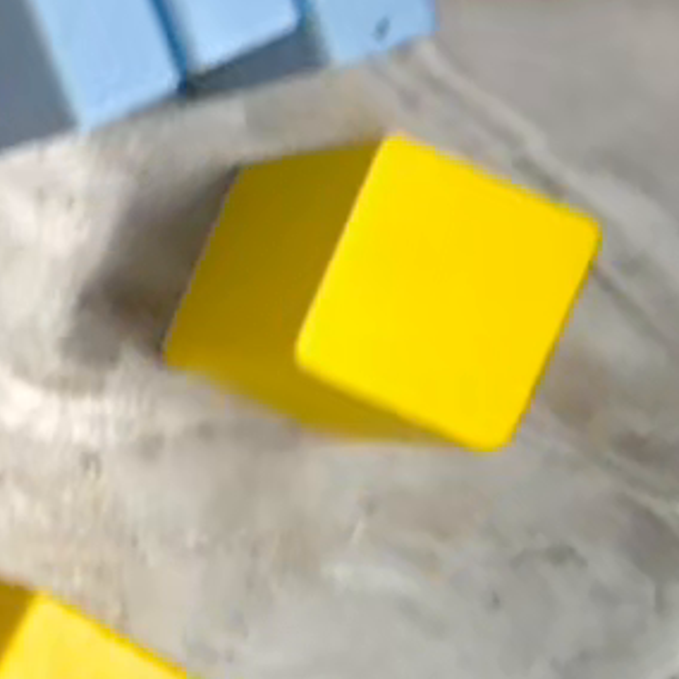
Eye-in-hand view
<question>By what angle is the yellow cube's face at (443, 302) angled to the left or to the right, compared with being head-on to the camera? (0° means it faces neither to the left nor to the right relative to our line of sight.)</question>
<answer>Right by 36°</answer>
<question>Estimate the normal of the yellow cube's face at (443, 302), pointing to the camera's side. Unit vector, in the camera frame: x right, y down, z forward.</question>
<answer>(0.56, 0.01, -0.83)</answer>
